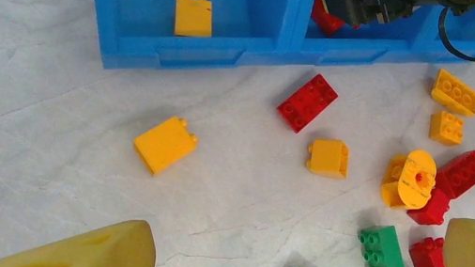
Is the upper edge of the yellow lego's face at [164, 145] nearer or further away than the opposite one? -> further away
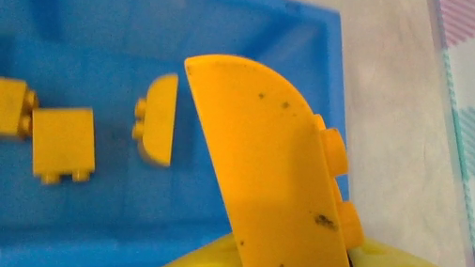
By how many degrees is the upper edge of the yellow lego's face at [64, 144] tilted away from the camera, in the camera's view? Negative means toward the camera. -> 8
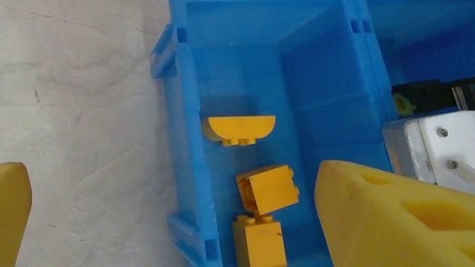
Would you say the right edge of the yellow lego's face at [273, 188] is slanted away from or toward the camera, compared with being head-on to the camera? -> away
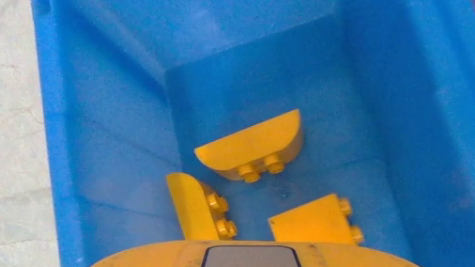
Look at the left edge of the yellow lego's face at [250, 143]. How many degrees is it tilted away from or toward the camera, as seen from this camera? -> 13 degrees away
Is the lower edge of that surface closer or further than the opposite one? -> closer
